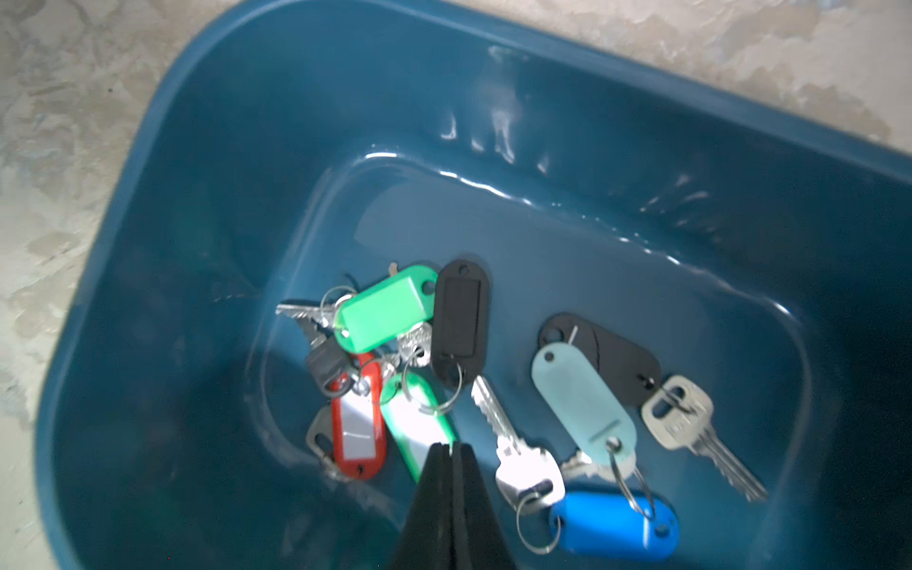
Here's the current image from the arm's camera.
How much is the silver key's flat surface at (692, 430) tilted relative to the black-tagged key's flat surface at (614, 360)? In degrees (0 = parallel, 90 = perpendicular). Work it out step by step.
Normal (right, down, forward): (-0.05, 0.00, -1.00)
Other normal: (-0.06, -0.06, -1.00)
Result: 4°
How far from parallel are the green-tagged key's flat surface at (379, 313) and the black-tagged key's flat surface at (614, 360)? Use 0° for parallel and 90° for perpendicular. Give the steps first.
Normal (right, down, forward): (0.03, 0.01, -1.00)
Other normal: (-0.06, -0.06, -1.00)
Result: 7°
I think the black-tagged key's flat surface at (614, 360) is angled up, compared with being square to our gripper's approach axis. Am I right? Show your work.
Normal (right, down, forward): (-0.06, -0.06, -1.00)
Fingers: (-0.01, -0.45, 0.89)
Result: yep
